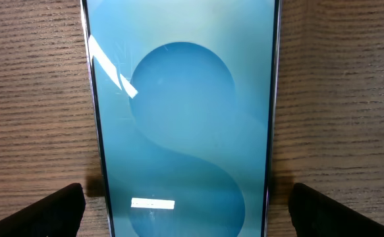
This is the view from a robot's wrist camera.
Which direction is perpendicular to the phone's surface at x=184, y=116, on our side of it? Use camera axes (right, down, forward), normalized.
(-0.02, 0.22, -0.98)
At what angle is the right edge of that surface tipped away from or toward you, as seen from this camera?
3 deg toward
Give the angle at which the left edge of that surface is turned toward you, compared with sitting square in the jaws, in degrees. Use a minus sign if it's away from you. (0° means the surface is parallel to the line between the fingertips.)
-2
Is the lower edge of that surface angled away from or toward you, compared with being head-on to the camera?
away
